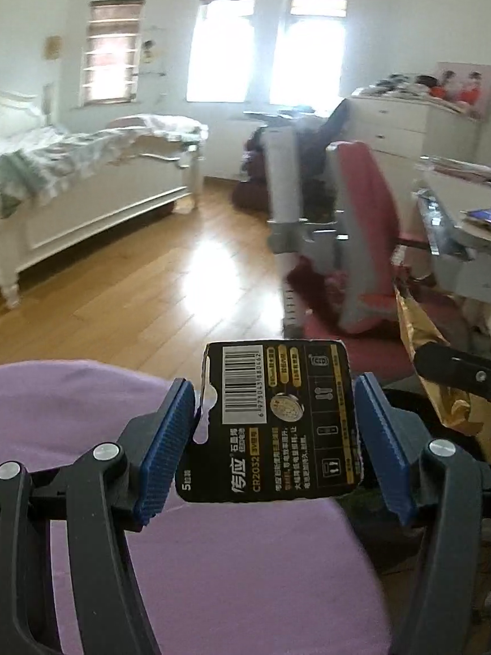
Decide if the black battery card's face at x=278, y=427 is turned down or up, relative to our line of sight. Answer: up
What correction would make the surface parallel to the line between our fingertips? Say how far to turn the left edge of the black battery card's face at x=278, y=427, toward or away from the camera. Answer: 0 degrees
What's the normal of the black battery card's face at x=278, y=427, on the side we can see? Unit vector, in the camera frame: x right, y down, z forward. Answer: x=-0.06, y=-0.49, z=-0.87
